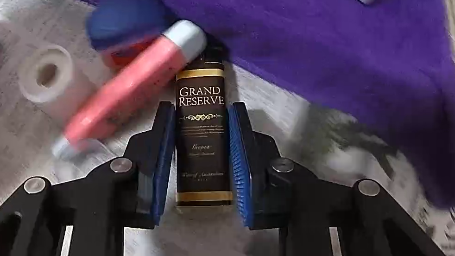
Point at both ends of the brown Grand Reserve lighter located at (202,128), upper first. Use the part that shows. (202,46) and (202,209)
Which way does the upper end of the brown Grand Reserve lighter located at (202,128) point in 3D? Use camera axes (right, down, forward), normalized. (-0.03, -0.98, 0.18)
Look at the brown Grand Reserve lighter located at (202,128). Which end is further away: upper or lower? upper
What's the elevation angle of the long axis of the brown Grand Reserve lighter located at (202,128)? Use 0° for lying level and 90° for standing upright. 6 deg
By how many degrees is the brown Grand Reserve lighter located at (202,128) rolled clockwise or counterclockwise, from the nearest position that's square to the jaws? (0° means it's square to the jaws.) 0 deg
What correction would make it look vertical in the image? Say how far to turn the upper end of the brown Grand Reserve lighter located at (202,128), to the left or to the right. 0 deg
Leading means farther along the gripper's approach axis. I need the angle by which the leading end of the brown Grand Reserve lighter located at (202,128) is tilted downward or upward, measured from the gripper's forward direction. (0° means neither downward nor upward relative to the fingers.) up by 46 deg
